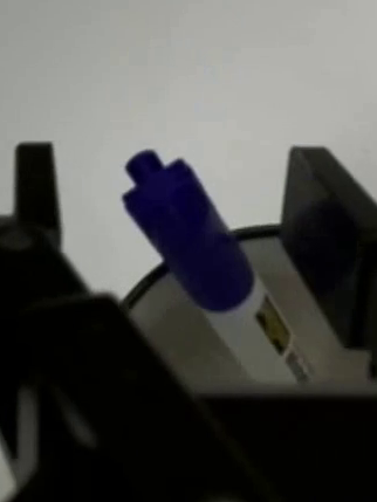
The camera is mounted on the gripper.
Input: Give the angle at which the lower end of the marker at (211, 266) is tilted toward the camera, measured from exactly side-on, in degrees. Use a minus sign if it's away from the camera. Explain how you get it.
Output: Ends: lower (294, 388); upper (135, 155)
Axis, upper to lower (right, down, forward): x=0.39, y=0.57, z=0.72
Result: -49
